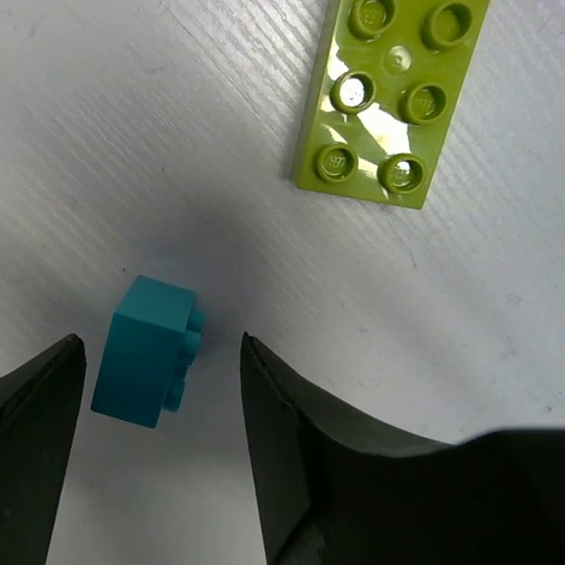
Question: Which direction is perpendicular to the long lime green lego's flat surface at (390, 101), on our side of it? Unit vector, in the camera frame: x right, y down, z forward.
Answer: [0.06, 0.30, -0.95]

